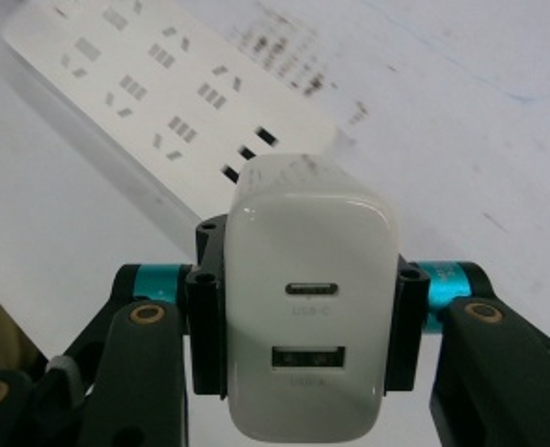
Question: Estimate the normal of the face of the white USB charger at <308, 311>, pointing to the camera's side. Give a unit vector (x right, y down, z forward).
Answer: x=0.04, y=0.27, z=-0.96

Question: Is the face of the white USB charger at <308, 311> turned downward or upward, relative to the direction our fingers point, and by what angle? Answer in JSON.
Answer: {"direction": "up", "degrees": 2}

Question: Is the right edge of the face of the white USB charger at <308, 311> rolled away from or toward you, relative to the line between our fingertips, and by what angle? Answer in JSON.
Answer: {"direction": "toward", "degrees": 2}

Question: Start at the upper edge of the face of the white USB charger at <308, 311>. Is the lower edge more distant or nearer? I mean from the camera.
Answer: more distant

